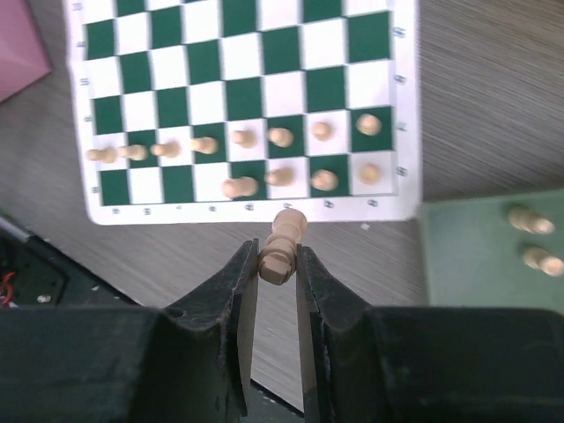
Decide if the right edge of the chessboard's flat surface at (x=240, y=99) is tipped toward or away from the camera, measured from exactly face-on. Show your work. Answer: Normal (right, down, forward): x=-0.25, y=0.12, z=-0.96
Result: Toward
